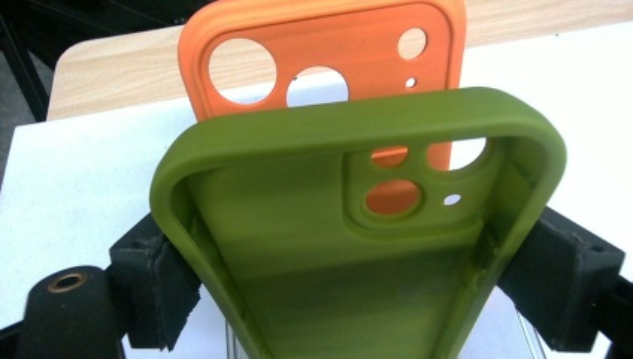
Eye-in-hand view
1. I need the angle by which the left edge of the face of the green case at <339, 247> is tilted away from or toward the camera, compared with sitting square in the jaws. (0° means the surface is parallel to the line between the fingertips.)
4° toward the camera
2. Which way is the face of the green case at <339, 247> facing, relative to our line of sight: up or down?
down
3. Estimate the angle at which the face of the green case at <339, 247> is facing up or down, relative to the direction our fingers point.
18° down
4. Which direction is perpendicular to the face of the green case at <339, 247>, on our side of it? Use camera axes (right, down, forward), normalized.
(0.06, 0.58, -0.81)
